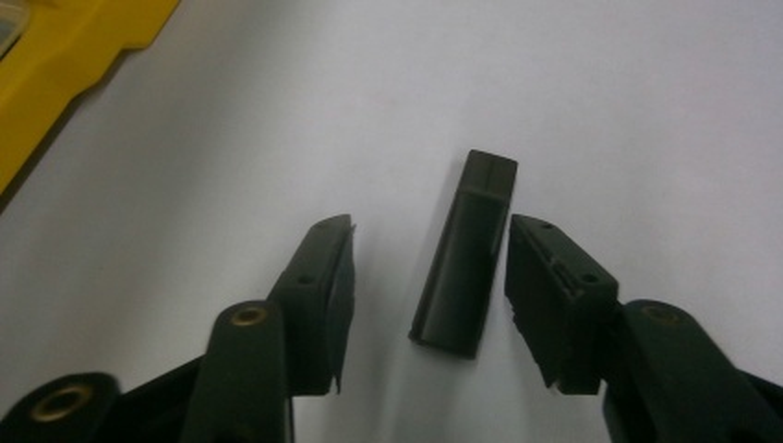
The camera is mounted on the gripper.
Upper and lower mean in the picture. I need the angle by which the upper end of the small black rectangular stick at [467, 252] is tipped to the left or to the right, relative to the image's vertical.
to the right by 15 deg
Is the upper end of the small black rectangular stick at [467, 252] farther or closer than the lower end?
farther
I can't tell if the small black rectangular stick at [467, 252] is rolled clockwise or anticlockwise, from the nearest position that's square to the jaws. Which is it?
clockwise
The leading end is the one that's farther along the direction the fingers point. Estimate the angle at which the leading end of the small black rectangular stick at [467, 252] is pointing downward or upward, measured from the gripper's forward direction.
upward by 52 deg
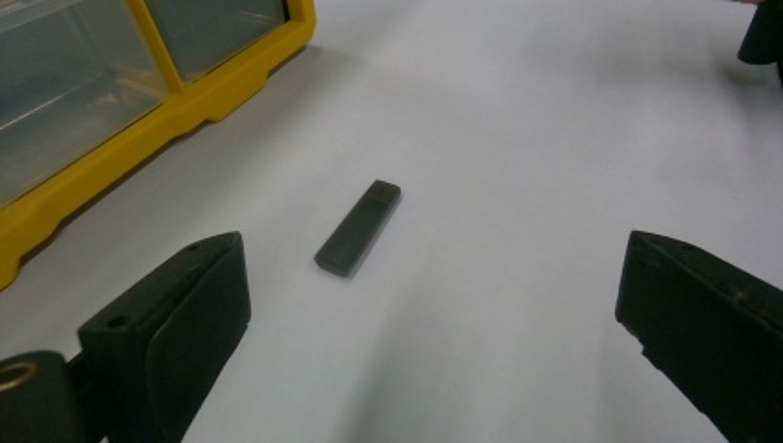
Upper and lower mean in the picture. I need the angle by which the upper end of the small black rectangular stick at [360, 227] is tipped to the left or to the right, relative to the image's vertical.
to the right by 37 deg
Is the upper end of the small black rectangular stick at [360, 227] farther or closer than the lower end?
farther
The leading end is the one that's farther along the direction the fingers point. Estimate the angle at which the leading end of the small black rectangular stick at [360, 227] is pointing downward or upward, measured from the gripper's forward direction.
upward by 30 deg
